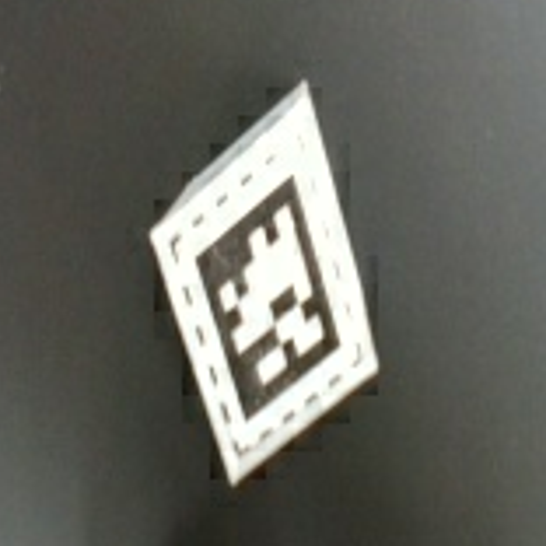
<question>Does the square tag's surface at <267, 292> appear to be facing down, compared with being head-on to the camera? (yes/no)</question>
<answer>yes</answer>
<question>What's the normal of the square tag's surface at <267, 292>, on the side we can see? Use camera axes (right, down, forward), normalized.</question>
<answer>x=-0.06, y=0.23, z=-0.97</answer>
